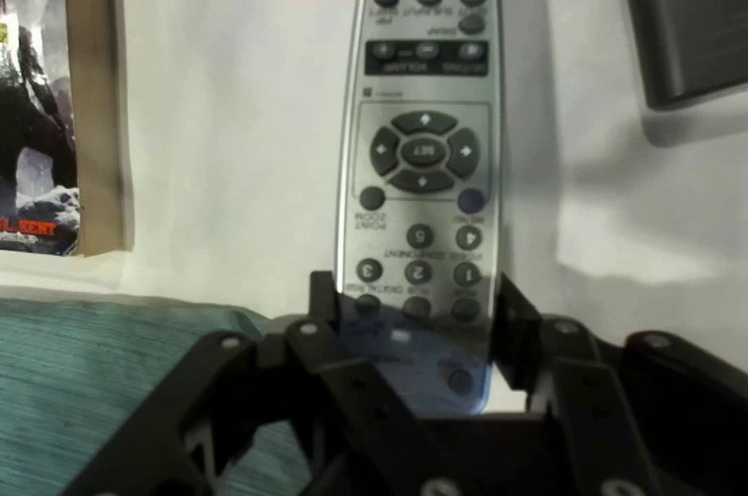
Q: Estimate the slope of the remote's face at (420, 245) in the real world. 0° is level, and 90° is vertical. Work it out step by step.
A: Normal (right, down, forward): x=0.01, y=-0.01, z=-1.00
Up: x=-0.21, y=0.12, z=-0.97
Result: 15 degrees
